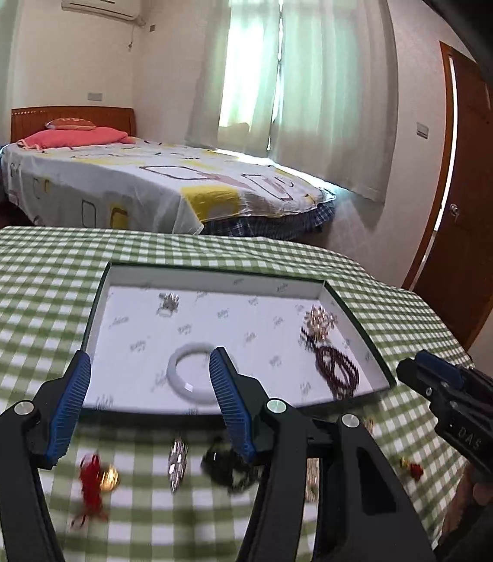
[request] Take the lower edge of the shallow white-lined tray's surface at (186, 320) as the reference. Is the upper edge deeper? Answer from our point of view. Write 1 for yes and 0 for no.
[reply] 1
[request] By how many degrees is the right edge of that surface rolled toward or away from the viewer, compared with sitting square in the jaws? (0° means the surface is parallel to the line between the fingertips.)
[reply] 3 deg away from the viewer
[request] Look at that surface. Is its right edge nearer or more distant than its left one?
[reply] more distant
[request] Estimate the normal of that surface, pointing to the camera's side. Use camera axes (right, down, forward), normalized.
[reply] (0.26, -0.84, -0.48)
